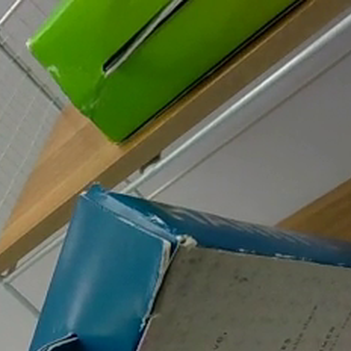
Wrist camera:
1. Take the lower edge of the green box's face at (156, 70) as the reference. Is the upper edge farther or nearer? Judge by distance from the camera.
Nearer
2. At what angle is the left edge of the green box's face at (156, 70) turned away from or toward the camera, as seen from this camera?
0°
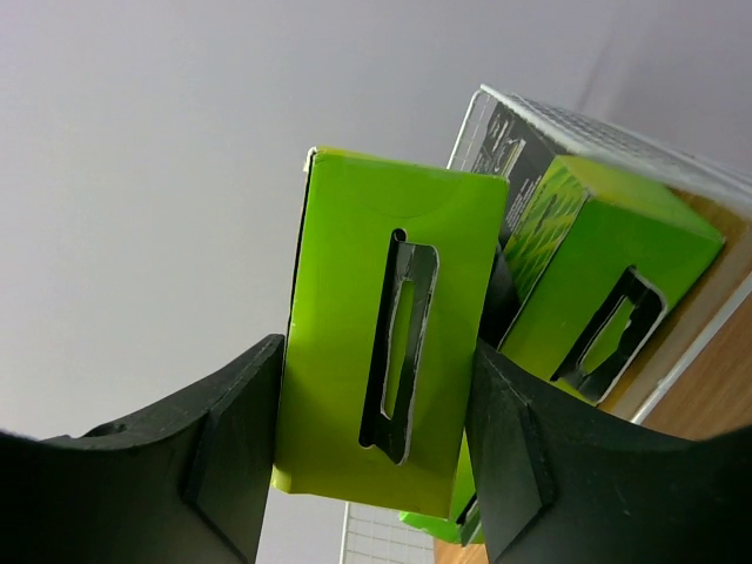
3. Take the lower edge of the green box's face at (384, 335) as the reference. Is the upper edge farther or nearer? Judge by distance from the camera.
Nearer
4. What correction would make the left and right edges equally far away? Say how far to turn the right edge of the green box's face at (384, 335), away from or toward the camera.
Turn it toward the camera by 3°
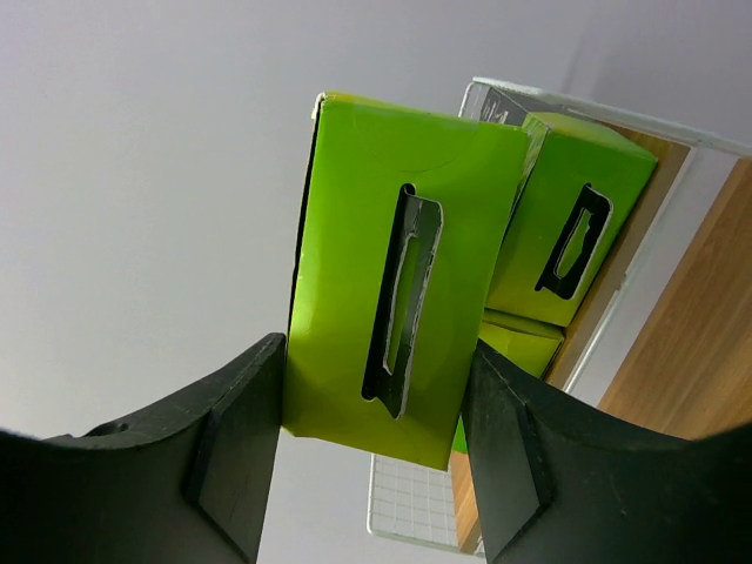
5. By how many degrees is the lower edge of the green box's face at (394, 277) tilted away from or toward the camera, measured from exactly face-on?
Away by 12°
